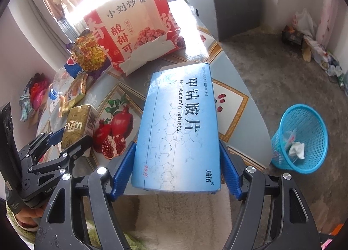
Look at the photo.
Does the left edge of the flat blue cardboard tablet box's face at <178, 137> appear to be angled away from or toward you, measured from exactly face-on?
Away.
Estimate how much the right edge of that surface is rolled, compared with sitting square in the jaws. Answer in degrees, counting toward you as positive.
15
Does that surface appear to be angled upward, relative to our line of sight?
Yes.
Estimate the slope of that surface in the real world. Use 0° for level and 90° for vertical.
3°.
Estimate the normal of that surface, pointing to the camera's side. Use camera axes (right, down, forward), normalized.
(-0.27, -0.44, -0.86)
